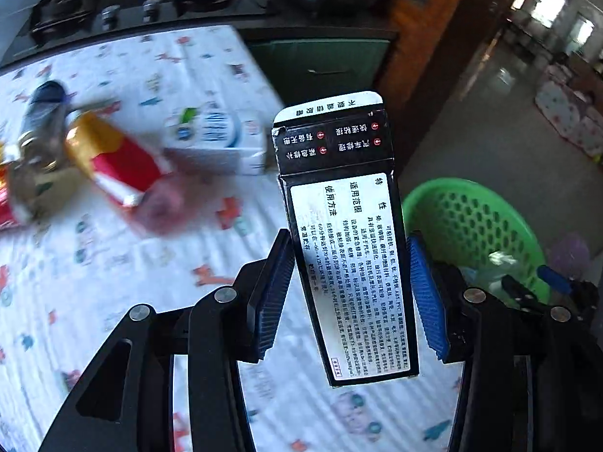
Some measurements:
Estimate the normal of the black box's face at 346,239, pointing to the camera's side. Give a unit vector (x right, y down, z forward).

[-0.17, 0.21, -0.96]

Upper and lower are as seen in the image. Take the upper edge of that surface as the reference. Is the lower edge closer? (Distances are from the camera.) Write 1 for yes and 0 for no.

0

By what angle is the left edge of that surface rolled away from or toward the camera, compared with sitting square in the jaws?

away by 1°

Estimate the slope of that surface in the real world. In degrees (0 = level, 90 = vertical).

48°

